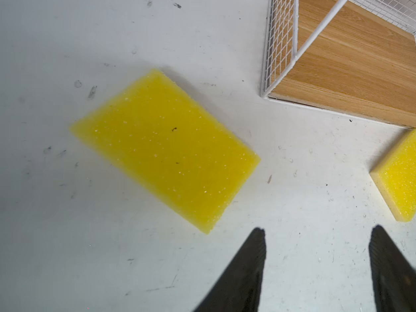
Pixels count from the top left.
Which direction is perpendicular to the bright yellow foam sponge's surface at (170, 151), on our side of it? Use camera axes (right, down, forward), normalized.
x=0.11, y=-0.16, z=-0.98

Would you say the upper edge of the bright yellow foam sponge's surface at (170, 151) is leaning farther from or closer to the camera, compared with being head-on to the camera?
Farther

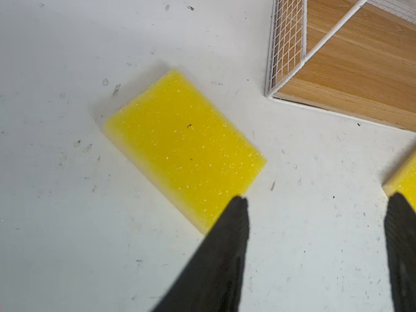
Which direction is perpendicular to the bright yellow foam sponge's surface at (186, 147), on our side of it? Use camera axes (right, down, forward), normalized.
x=0.26, y=-0.23, z=-0.94

